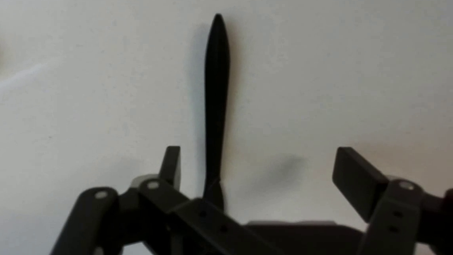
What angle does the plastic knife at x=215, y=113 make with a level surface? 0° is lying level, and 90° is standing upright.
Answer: 2 degrees
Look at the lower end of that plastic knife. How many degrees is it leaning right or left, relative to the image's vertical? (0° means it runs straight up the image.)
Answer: left by 2 degrees
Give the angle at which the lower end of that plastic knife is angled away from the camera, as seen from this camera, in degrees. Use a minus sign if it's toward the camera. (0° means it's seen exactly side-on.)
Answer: 26
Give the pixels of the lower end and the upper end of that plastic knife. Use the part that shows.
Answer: x=211, y=209 and x=219, y=13
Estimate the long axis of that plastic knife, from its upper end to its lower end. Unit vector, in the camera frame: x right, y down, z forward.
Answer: (-0.05, 0.89, 0.44)
